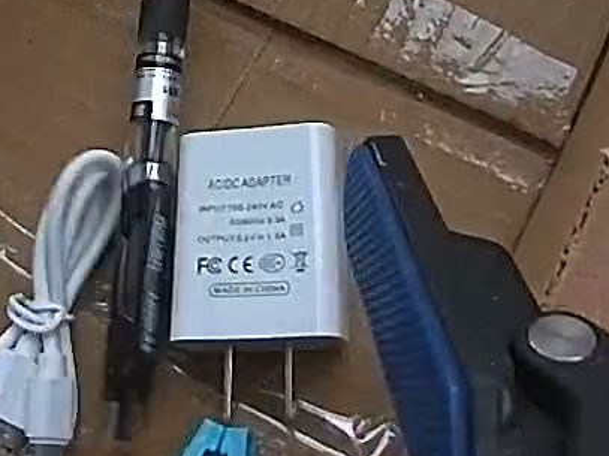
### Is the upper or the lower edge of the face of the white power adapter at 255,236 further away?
Upper

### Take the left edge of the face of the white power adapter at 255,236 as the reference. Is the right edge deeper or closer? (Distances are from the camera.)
Closer

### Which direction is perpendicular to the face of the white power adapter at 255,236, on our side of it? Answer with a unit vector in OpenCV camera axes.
(-0.13, -0.24, -0.96)

